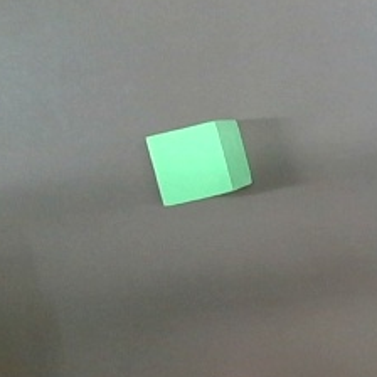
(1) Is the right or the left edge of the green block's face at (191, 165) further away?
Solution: Left
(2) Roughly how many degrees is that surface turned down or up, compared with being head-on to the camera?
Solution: Down by 4°
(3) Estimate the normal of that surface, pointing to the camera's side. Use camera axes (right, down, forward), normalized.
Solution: x=-0.38, y=0.10, z=-0.92
